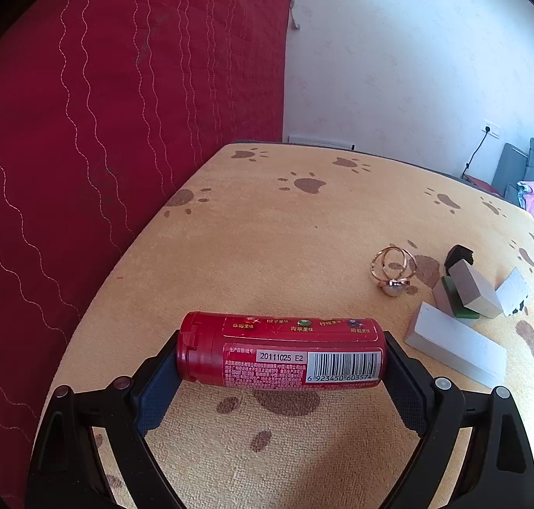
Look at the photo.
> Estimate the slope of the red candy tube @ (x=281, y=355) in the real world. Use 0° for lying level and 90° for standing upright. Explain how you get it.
Ends: right (x=385, y=351); left (x=176, y=346)
Axis, left to right (right, down, forward): (1.00, 0.03, -0.05)
Up: (0.00, -0.73, -0.68)
Result: 0 degrees
